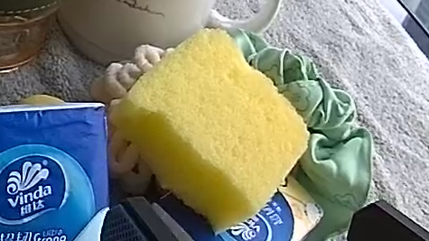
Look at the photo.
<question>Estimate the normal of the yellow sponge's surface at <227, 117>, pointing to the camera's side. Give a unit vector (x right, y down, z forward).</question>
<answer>(0.52, -0.46, -0.72)</answer>
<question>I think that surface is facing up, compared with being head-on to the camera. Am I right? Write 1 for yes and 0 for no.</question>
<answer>1</answer>
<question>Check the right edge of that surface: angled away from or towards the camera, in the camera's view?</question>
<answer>Away</answer>
